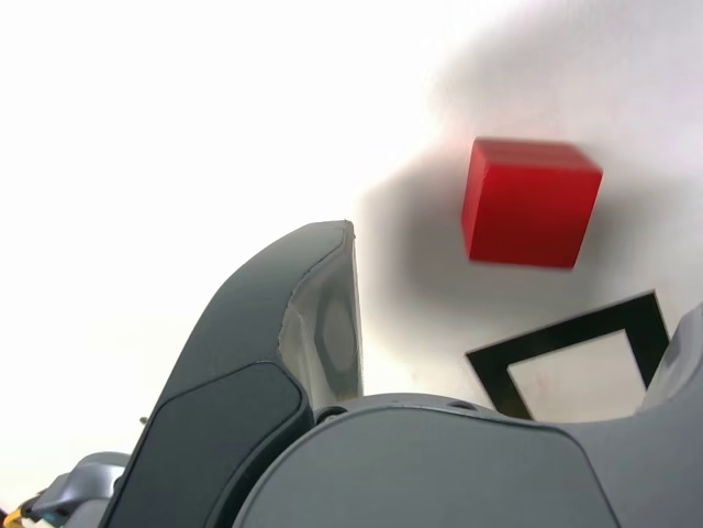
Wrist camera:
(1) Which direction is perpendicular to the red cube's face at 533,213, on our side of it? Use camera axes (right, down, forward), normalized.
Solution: [-0.12, 0.46, -0.88]
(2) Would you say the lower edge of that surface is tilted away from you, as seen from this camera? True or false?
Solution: true
